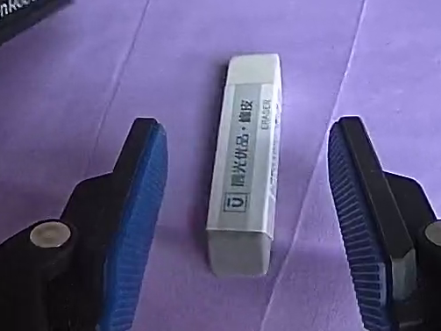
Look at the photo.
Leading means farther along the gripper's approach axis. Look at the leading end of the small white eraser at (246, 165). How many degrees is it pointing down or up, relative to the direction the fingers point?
up by 38 deg

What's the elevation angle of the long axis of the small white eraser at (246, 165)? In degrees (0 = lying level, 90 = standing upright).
0 deg

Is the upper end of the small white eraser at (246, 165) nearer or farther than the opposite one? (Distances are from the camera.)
farther

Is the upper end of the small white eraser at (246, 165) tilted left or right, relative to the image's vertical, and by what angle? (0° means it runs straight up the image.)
right by 6 deg

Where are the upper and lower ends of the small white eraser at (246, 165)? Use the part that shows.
(258, 52) and (234, 277)

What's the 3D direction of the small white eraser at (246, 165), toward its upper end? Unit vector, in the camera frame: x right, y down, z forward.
(0.12, -0.94, 0.31)

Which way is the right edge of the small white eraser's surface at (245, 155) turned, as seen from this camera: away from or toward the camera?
toward the camera

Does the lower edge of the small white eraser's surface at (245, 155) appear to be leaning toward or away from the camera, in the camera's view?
toward the camera

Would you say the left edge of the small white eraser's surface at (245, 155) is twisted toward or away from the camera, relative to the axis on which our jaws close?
away from the camera

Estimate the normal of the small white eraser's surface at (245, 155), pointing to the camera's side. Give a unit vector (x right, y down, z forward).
(-0.28, -0.36, -0.89)

